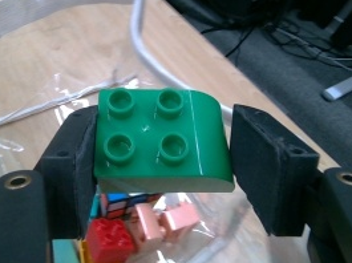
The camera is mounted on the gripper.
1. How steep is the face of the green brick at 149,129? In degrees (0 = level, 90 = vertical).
12 degrees.
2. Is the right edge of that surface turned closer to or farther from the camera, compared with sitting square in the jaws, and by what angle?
1 degree farther.
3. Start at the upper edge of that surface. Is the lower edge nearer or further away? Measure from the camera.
Nearer.
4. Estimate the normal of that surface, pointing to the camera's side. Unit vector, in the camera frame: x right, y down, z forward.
(0.12, -0.46, -0.88)
